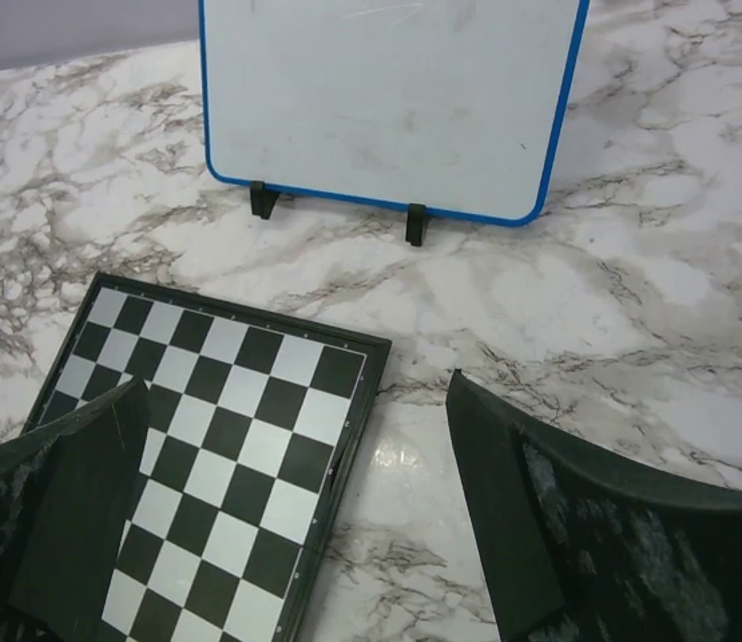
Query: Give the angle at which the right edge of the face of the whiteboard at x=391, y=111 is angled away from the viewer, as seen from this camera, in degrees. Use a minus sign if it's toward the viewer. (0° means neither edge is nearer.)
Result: -20
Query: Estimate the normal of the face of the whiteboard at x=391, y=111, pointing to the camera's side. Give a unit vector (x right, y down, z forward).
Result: x=-0.37, y=0.36, z=-0.86
